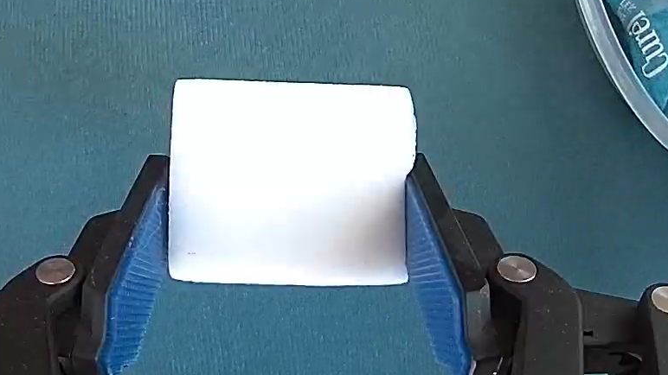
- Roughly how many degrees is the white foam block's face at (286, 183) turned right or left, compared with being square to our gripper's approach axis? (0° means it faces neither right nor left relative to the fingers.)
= right by 8 deg
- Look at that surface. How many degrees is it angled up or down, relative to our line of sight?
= down by 2 deg
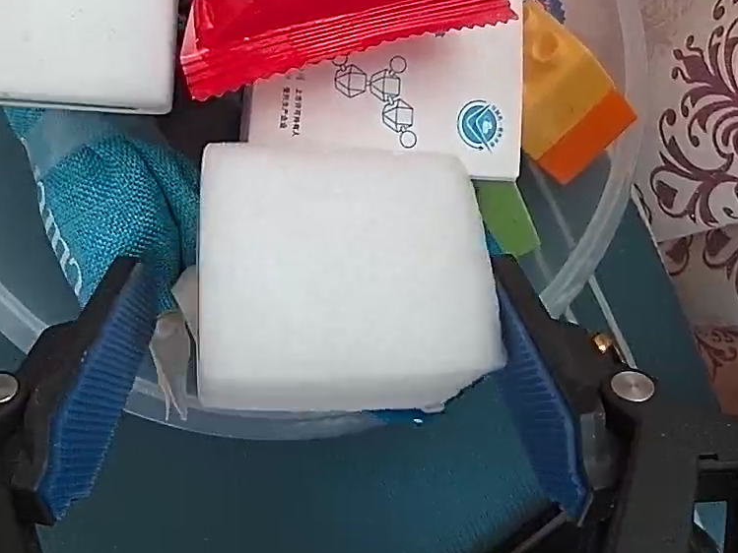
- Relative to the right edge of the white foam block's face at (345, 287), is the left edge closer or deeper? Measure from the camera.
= closer
